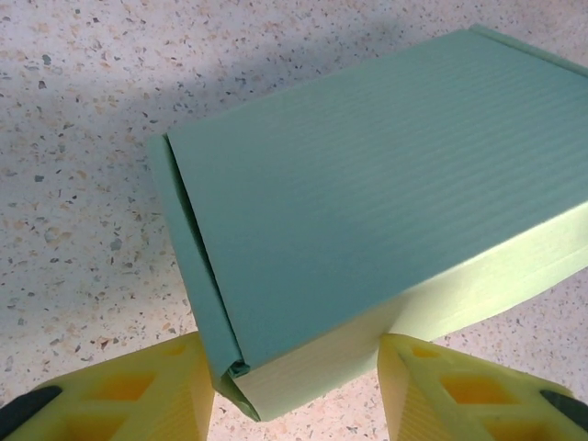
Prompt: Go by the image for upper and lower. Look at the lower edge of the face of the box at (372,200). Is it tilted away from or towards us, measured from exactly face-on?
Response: Towards us.

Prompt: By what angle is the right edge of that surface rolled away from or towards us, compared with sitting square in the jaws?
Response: 5 degrees towards us.

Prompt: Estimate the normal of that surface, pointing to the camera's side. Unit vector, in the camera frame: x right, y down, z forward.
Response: (-0.10, -0.64, -0.76)

